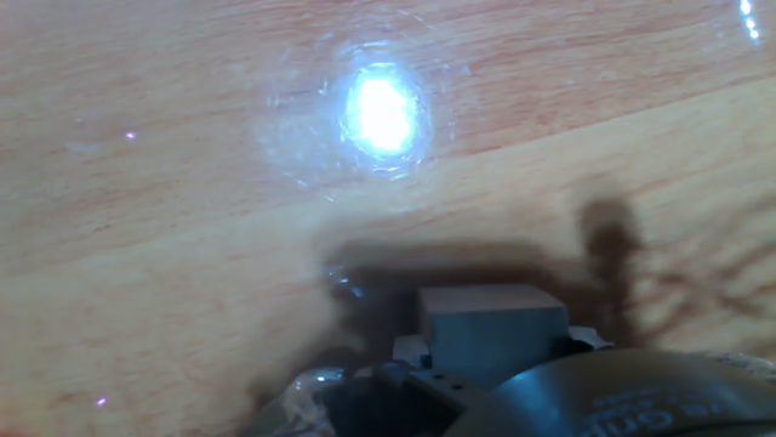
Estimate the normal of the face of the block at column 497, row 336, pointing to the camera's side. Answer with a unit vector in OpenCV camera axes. [0.04, -0.16, -0.99]
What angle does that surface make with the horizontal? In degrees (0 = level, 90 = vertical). 12°
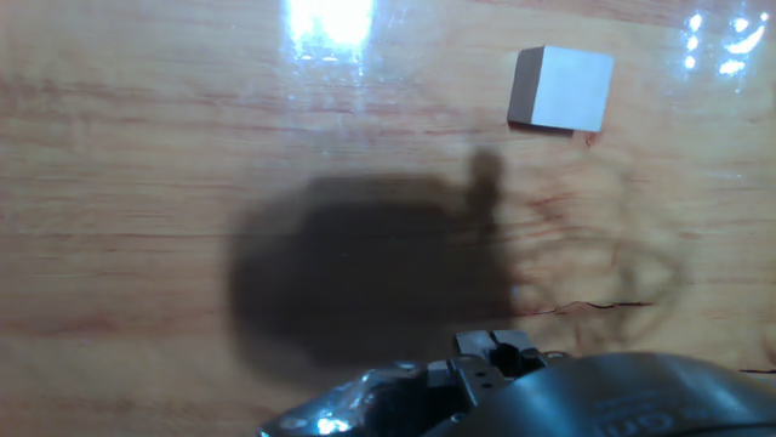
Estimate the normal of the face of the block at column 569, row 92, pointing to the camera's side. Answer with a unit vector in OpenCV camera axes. [0.12, 0.23, -0.97]
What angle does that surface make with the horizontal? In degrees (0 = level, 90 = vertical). 1°
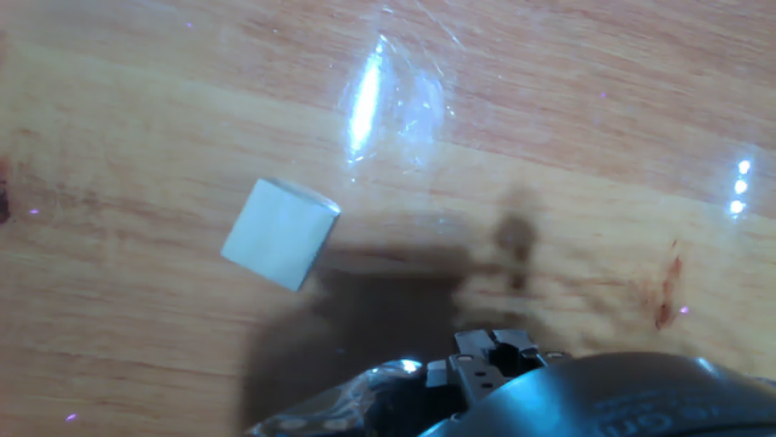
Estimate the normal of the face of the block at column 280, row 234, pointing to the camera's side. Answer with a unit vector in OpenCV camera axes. [0.03, 0.05, -1.00]
